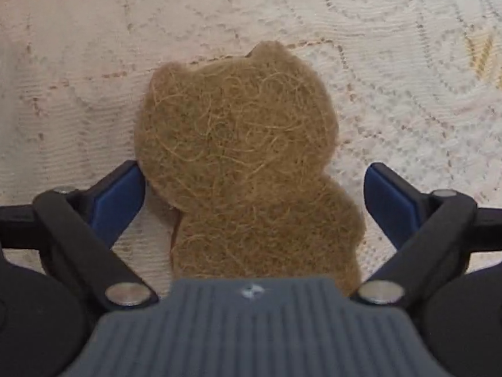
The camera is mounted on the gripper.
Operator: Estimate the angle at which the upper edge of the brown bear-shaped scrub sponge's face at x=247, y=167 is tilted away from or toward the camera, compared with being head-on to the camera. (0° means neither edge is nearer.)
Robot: toward by 1 deg
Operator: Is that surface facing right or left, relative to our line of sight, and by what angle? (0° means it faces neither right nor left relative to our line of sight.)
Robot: right by 10 deg
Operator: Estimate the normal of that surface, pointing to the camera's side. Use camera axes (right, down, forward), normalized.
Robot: (0.19, 0.07, -0.98)
